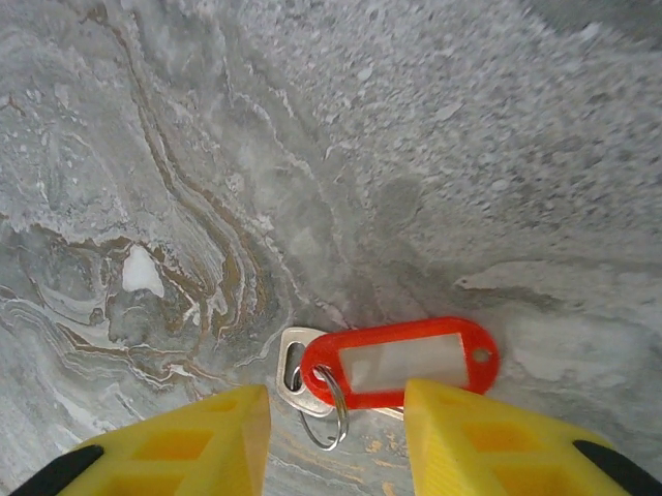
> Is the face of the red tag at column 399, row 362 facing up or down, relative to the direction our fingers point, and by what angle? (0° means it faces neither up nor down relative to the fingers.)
up by 19°
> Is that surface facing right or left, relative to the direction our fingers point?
left
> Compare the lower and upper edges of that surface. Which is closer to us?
upper
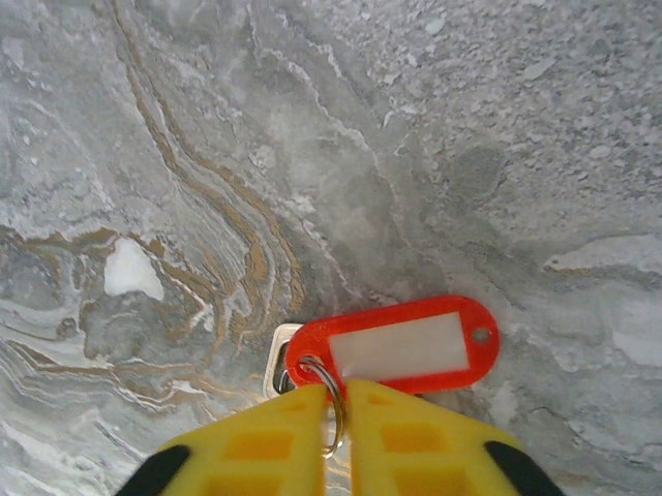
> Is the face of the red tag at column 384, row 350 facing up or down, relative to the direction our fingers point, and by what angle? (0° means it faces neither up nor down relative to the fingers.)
up by 19°
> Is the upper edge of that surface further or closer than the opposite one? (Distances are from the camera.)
closer
